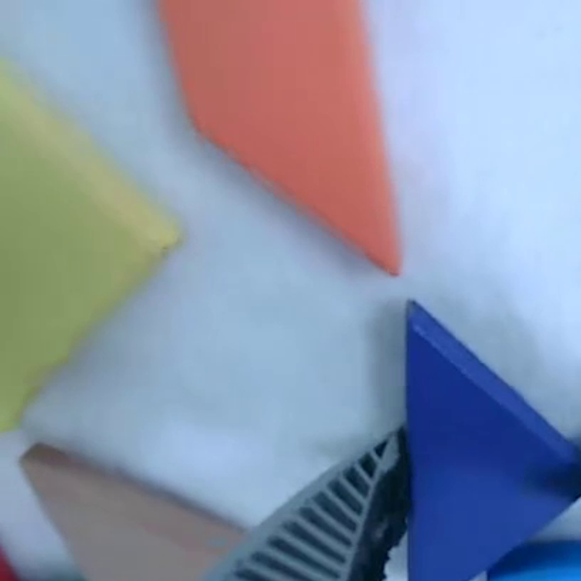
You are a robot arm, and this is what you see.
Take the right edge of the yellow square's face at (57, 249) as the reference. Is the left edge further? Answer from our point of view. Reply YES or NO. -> YES
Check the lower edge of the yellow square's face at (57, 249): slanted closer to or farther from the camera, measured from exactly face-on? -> farther
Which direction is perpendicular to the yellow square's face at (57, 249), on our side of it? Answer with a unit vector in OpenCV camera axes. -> x=-0.26, y=0.33, z=-0.91
